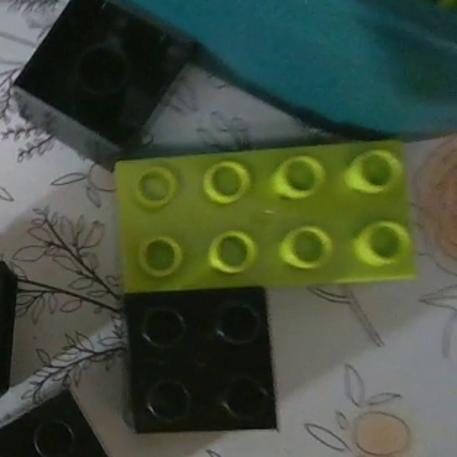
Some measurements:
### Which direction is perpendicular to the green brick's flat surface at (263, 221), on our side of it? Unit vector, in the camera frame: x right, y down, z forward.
x=0.24, y=-0.17, z=-0.96

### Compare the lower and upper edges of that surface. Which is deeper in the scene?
Upper

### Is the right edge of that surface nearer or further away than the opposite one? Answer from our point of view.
Further away

